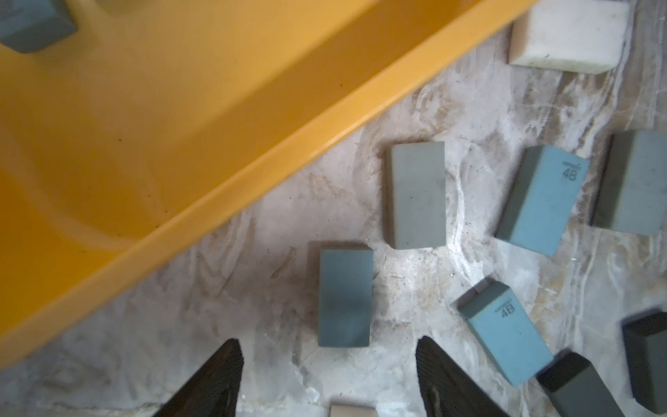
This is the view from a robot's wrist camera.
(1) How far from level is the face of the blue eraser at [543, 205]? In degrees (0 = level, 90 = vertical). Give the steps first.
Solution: Normal (right, down, forward): [0.05, 0.06, -1.00]
Up: [0.07, 0.11, -0.99]
Result: 3 degrees.
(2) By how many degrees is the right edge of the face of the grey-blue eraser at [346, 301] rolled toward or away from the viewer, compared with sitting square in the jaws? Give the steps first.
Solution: Normal (right, down, forward): [0.06, 0.07, -1.00]
Line between the fingertips: [1.00, 0.00, 0.01]
Result: Away by 3 degrees.
